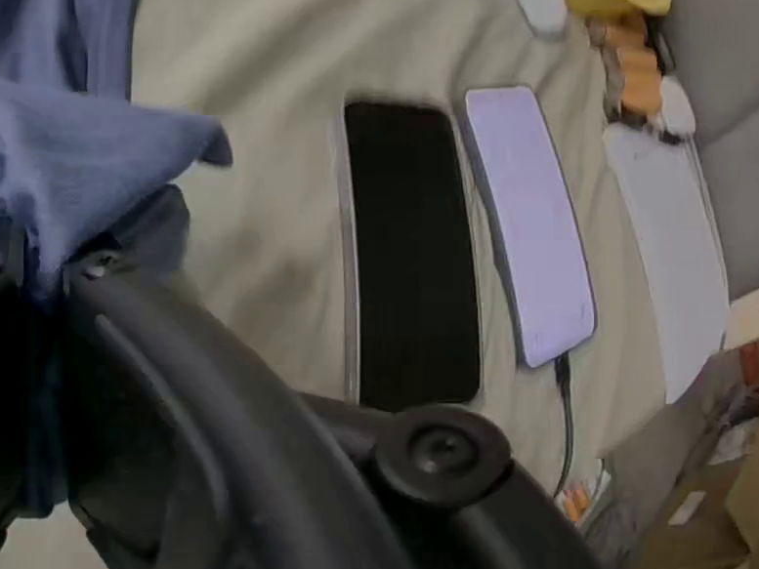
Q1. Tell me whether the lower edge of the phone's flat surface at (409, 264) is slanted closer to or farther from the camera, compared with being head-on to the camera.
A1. closer

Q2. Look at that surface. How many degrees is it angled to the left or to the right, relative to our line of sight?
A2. 39 degrees right

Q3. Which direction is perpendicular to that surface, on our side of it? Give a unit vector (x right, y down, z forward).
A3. (0.59, -0.15, -0.79)

